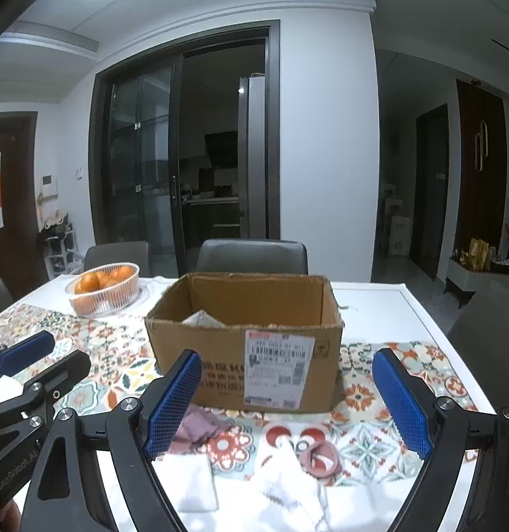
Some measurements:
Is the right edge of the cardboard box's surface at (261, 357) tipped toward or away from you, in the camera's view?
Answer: toward
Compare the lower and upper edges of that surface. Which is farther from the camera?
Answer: lower
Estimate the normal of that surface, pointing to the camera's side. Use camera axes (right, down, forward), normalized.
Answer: x=-0.14, y=0.35, z=-0.93
